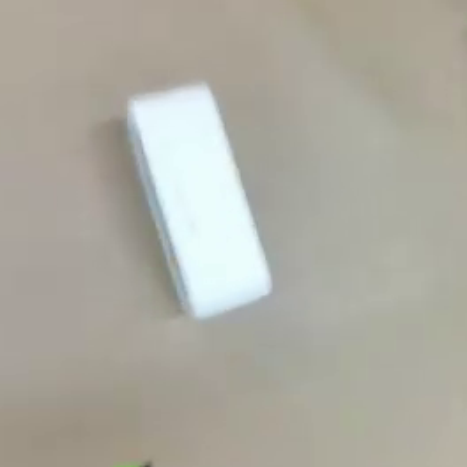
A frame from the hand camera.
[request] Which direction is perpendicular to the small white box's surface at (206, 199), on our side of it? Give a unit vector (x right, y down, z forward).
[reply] x=0.18, y=-0.07, z=-0.98
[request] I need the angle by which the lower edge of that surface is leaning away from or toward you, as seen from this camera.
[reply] toward by 7°
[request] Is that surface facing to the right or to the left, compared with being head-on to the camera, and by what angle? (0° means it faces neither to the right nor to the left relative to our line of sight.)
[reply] right by 8°
